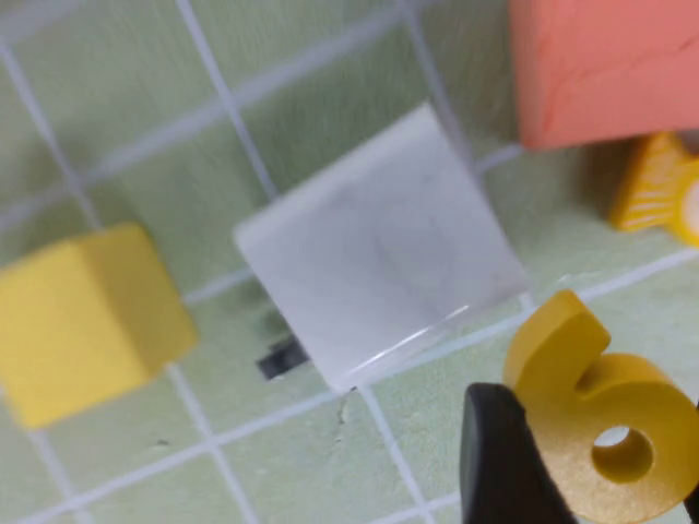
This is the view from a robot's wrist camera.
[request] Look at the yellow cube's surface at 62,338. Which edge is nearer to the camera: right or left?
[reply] Right.
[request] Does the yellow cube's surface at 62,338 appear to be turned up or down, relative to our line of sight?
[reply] Down.
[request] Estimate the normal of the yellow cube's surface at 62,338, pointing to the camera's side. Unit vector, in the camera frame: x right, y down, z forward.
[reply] x=-0.13, y=0.19, z=-0.97
